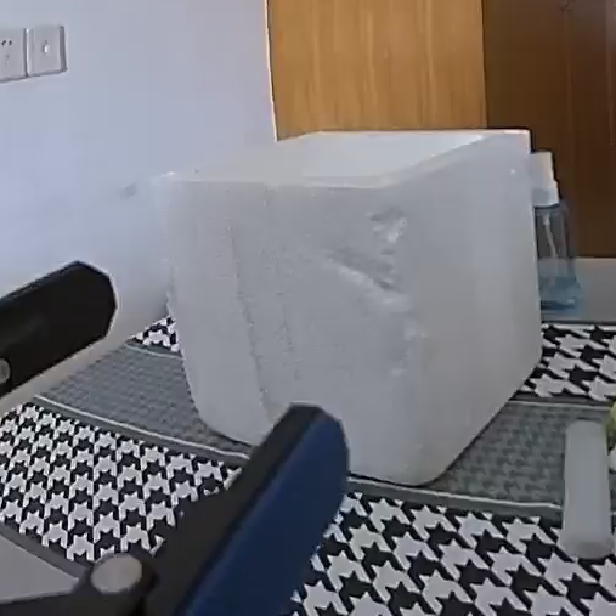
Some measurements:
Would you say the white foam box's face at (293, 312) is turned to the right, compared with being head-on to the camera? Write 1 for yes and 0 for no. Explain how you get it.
Normal (right, down, forward): (-0.62, 0.35, -0.71)
Result: 0
